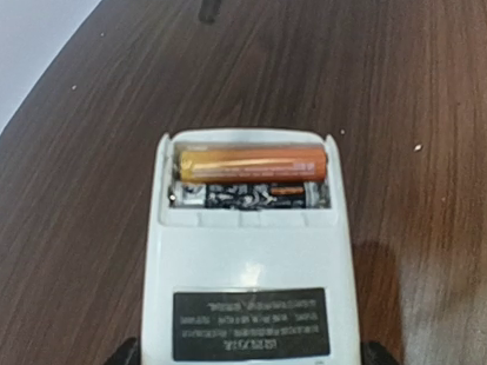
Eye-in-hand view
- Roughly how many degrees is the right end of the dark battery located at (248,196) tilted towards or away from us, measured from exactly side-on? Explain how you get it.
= Ends: right (326,195); left (171,196)
Axis, left to right (right, down, forward): x=1.00, y=0.00, z=0.04
Result: away by 3 deg
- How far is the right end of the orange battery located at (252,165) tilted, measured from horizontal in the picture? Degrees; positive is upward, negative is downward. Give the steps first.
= Ends: right (326,163); left (179,167)
Result: 2
